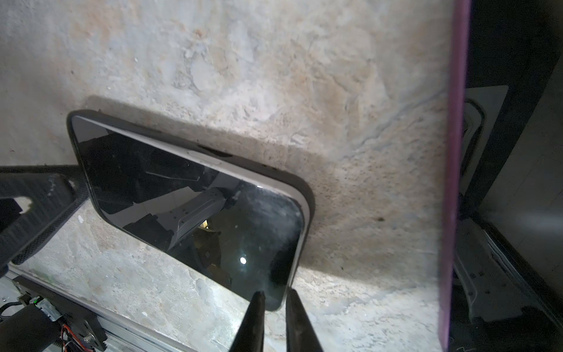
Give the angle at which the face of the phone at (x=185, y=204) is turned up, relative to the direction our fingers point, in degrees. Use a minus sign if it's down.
1

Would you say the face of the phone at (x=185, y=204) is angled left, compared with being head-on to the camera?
Yep

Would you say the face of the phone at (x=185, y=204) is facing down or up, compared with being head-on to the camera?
Down

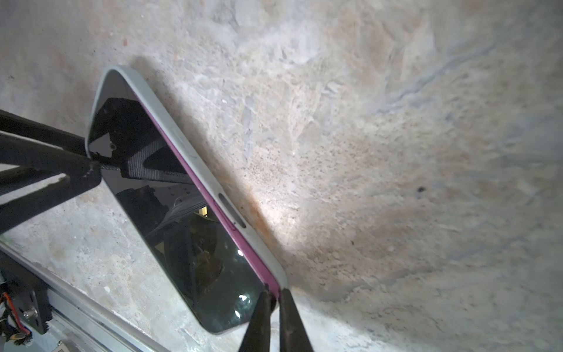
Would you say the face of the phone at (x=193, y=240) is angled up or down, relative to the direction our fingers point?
Up

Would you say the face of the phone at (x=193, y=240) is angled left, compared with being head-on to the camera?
Yep

